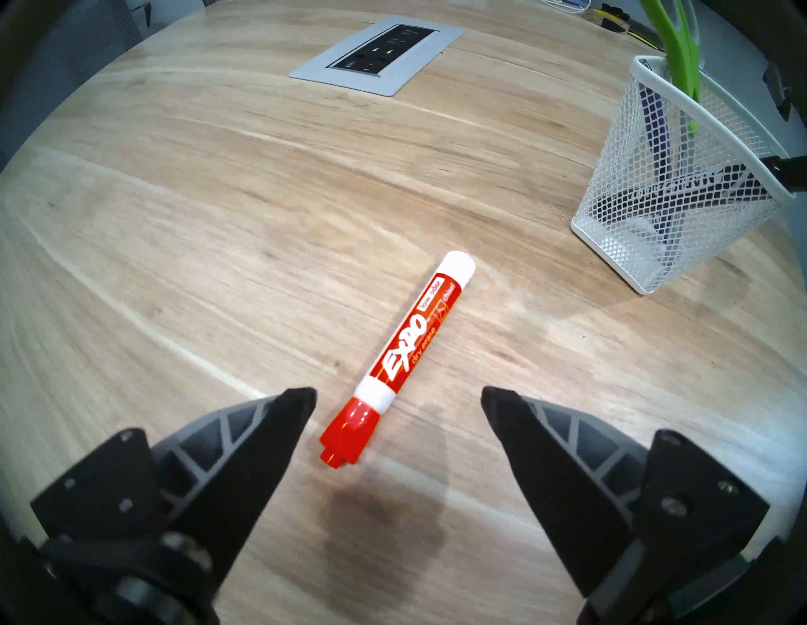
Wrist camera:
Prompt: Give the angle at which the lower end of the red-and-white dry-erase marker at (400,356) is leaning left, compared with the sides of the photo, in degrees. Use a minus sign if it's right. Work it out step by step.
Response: Ends: lower (327,464); upper (467,254)
Result: 34

